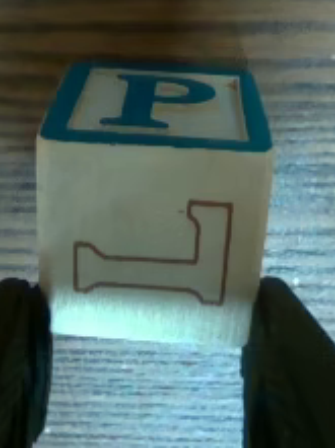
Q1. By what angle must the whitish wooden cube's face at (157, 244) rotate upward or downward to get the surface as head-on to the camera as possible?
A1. turn it upward by 26 degrees

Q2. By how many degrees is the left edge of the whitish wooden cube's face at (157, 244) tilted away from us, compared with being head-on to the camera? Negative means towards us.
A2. 4

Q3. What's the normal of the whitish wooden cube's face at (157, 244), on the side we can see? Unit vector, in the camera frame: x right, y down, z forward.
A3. (-0.05, 0.42, -0.91)

